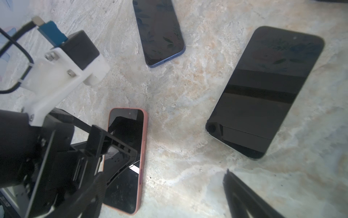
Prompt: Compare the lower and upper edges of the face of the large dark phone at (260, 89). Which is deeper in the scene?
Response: the upper edge

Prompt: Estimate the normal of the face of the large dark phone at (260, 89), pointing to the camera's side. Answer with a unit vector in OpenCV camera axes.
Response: [-0.30, -0.15, -0.94]

